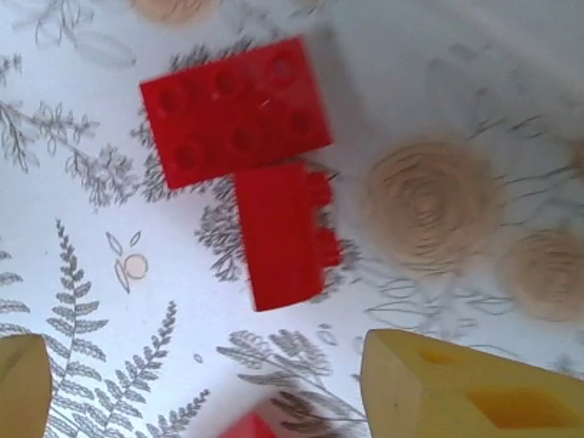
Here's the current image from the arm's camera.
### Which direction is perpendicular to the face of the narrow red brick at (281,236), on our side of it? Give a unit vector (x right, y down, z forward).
(0.06, 0.04, -1.00)

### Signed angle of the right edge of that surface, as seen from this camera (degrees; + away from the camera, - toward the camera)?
3

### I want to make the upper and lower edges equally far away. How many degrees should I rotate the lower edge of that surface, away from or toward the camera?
turn it toward the camera by 4°

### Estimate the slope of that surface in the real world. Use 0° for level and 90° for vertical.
3°

